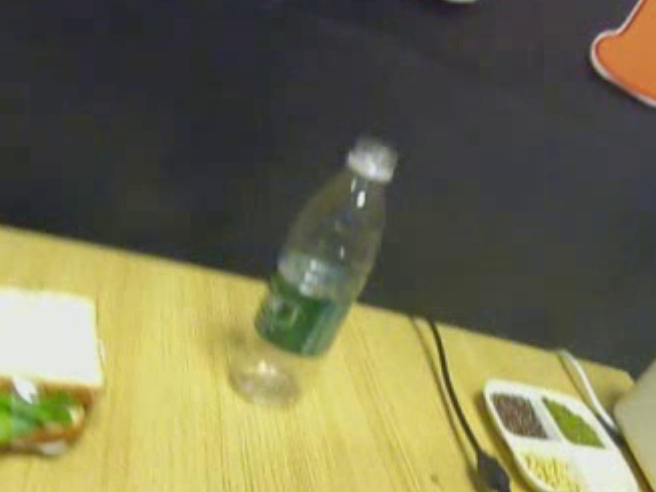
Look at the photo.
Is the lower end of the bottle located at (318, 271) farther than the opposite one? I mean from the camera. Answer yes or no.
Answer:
Yes
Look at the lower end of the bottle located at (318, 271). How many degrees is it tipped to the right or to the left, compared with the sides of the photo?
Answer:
26 deg left
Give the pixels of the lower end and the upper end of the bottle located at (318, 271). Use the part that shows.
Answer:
(254, 401) and (383, 142)
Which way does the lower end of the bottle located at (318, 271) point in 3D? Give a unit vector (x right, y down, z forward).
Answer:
[-0.39, 0.90, 0.21]
